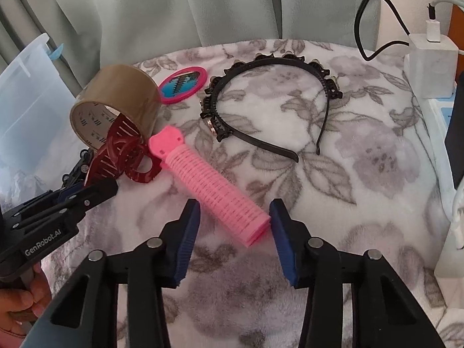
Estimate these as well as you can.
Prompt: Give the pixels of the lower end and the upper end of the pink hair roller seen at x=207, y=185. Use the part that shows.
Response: x=260, y=235 and x=156, y=132

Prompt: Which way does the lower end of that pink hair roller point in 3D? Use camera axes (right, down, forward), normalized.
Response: (0.67, 0.58, -0.45)

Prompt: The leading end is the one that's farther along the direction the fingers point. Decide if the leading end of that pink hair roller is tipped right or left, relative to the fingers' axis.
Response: Left

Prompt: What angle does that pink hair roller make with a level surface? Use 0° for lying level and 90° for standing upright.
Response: 5 degrees

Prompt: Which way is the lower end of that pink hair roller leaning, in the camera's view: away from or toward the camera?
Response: Toward

